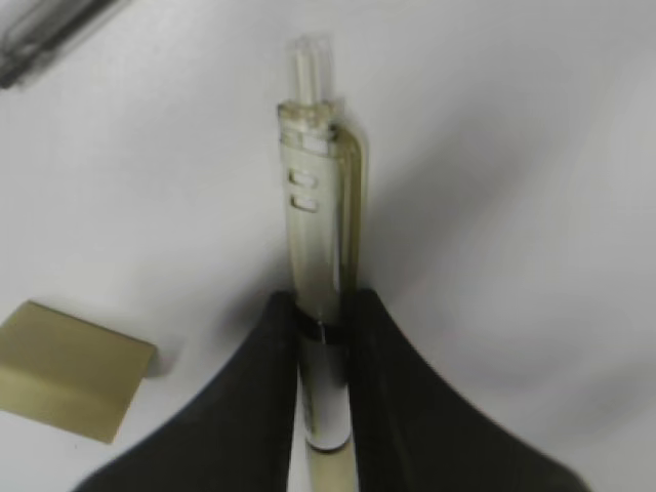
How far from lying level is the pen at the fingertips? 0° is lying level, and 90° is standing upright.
3°
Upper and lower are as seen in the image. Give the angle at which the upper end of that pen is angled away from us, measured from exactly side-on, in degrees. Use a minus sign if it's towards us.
-29
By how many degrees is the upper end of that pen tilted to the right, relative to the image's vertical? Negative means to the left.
-2
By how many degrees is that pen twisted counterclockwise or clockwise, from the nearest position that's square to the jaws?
2° counterclockwise
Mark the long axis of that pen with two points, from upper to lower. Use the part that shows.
(312, 38) and (330, 450)
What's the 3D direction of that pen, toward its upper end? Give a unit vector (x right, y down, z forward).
x=-0.03, y=-0.90, z=-0.43
